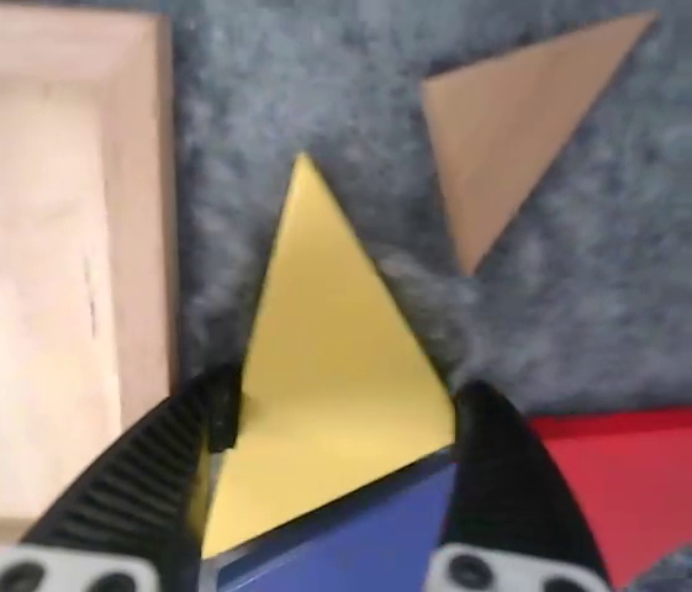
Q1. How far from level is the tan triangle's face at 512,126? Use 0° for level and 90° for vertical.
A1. 3°.

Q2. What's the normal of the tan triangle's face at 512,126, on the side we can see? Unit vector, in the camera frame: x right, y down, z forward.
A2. x=0.03, y=0.37, z=-0.93

